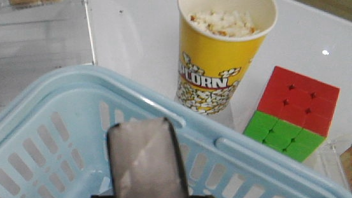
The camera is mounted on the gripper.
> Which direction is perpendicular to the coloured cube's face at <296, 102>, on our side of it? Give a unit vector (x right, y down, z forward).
(0.11, -0.60, -0.79)
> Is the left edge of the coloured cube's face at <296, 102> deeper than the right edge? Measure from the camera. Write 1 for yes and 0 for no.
0
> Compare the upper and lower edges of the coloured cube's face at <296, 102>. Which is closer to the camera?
lower
